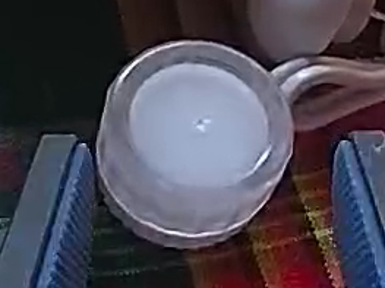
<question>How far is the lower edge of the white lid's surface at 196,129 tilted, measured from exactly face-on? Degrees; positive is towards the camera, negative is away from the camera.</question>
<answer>21</answer>
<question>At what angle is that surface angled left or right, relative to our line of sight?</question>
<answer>right by 10 deg</answer>
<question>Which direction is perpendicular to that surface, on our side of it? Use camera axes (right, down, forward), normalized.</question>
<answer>x=0.17, y=-0.34, z=-0.93</answer>
